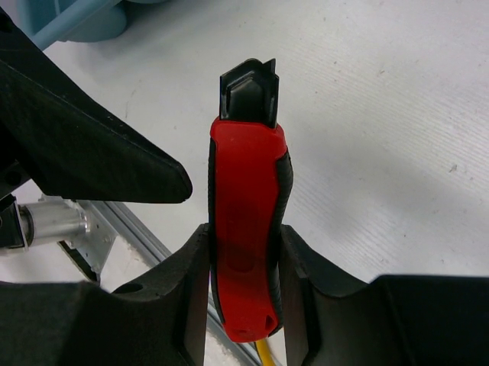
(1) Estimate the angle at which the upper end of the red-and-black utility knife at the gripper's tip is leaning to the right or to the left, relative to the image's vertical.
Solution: 1 deg left.
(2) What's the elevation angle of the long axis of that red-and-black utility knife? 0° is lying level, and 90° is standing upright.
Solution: 19 deg.
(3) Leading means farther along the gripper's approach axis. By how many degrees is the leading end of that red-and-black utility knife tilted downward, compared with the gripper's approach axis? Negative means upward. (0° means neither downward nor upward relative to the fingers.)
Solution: -67
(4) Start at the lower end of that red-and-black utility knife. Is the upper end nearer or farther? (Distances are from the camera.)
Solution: Nearer.
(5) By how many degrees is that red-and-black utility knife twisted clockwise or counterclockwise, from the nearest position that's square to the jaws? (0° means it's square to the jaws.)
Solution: 1 deg CCW.
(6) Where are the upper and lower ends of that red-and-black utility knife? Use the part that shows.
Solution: (x=244, y=59) and (x=249, y=341)
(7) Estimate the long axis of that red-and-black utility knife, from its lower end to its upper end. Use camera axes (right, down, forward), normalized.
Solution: [-0.02, -0.91, -0.42]
